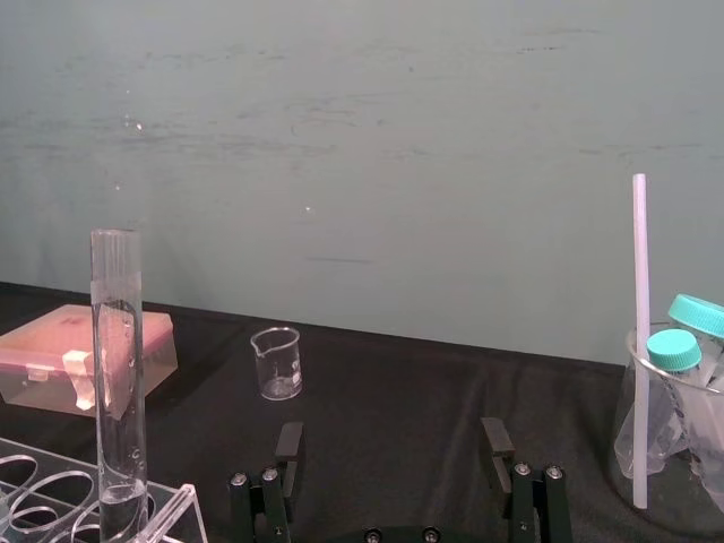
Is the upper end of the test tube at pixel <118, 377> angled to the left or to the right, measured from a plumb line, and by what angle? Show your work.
Ends: upper <114, 230>; lower <123, 541>
Axis, lower to upper (right, down, forward): [0.01, -1.00, -0.05]
Up: [-0.03, -0.93, -0.37]
Result: to the right by 13°
